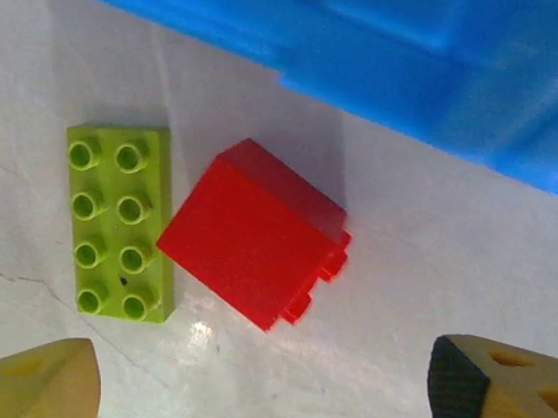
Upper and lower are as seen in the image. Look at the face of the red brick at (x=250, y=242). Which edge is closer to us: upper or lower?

the upper edge

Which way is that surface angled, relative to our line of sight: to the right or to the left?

to the left

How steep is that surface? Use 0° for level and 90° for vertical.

1 deg

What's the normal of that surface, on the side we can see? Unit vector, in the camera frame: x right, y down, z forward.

(-0.19, 0.25, -0.95)

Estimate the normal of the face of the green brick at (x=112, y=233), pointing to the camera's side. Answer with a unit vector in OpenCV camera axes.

(-0.17, 0.26, -0.95)

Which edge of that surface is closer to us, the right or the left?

the right edge

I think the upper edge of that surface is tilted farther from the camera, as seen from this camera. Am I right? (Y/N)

N

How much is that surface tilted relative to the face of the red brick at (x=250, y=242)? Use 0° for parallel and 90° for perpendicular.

1 deg

